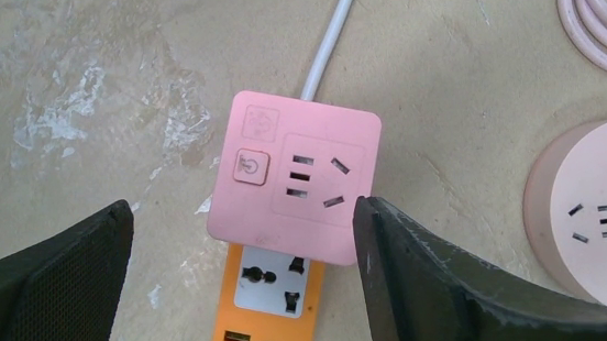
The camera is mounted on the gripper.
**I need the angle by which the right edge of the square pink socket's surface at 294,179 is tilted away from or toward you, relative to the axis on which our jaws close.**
4 deg toward me

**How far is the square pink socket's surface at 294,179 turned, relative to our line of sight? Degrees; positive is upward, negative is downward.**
1

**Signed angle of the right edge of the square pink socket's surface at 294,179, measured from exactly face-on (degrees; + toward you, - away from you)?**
1

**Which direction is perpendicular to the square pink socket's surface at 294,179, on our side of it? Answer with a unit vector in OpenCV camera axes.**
[0.00, -0.04, -1.00]

